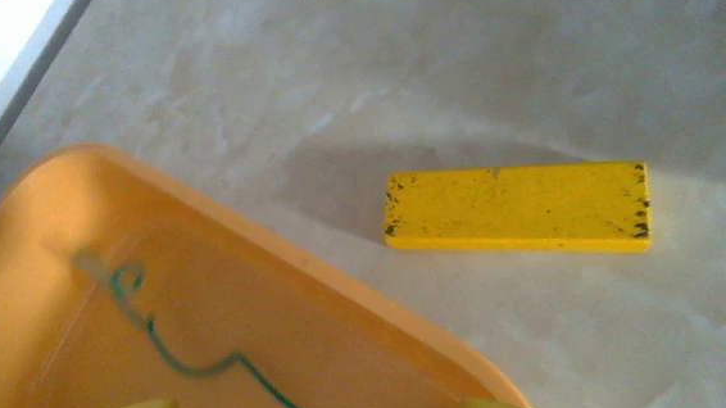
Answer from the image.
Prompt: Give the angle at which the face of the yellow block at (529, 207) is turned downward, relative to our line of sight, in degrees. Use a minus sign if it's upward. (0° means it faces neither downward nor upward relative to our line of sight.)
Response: -17

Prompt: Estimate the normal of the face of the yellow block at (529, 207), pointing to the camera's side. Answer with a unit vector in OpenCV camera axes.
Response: (-0.31, -0.31, -0.90)

